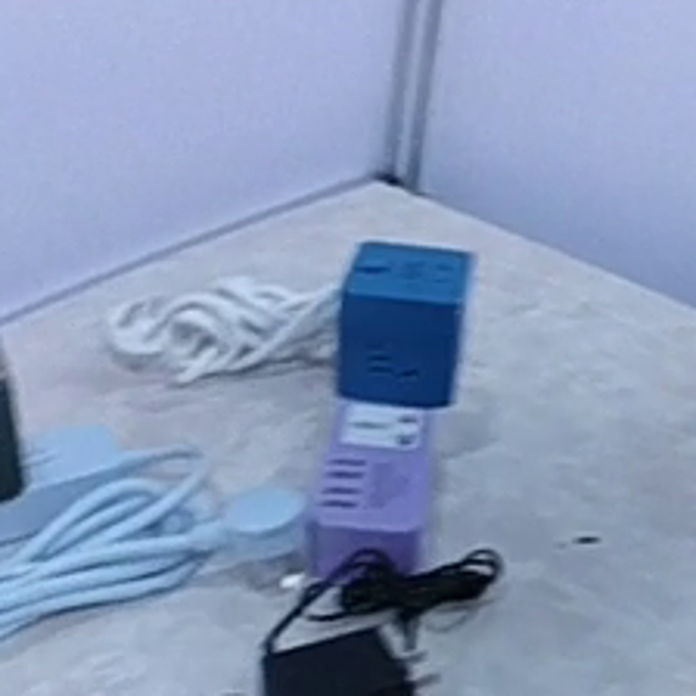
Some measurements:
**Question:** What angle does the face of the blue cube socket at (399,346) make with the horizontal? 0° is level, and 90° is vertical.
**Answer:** 90°

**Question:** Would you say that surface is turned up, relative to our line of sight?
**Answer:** No

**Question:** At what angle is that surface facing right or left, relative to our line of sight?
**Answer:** 10° left

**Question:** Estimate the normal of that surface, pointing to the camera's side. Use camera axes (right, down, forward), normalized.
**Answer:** x=-0.20, y=0.47, z=-0.86

